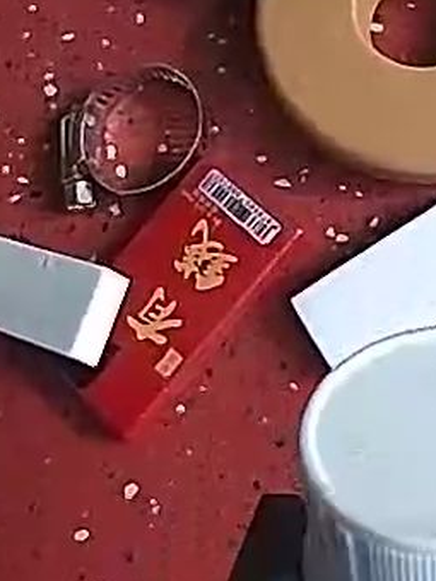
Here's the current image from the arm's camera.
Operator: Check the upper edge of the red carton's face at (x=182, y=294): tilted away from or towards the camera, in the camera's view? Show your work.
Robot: Normal (right, down, forward): (-0.28, -0.17, -0.94)
Result: away from the camera
